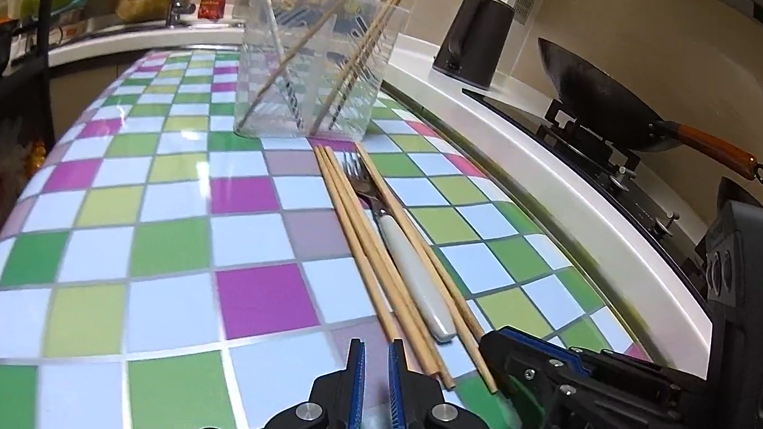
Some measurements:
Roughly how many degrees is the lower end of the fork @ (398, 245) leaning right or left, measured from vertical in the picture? right by 30 degrees
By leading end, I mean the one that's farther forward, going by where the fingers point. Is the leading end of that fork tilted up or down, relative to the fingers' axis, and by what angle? up by 31 degrees
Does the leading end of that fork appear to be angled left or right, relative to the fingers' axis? left
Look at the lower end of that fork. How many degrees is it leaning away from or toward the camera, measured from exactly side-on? toward the camera by 48 degrees
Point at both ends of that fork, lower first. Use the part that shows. (451, 340) and (344, 152)
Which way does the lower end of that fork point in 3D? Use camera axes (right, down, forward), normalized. (0.33, 0.57, -0.75)
